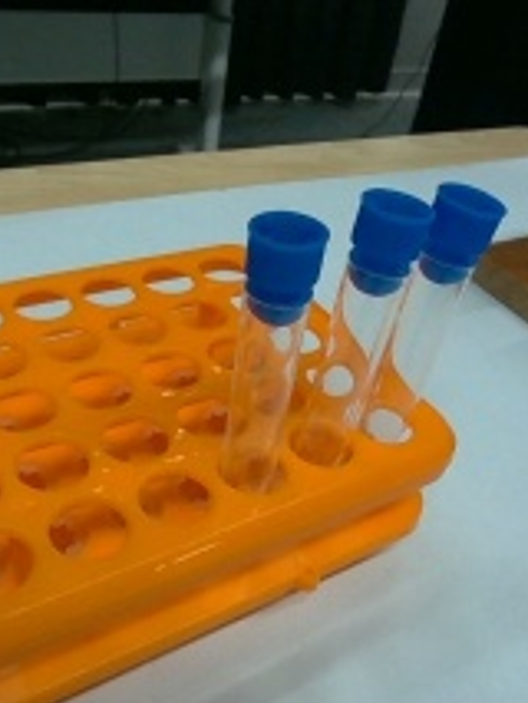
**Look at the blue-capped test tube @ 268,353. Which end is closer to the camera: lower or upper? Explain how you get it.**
Ends: upper 292,212; lower 245,490
Axis, lower to upper (right, down, forward): x=0.13, y=-0.78, z=-0.61
Result: Upper.

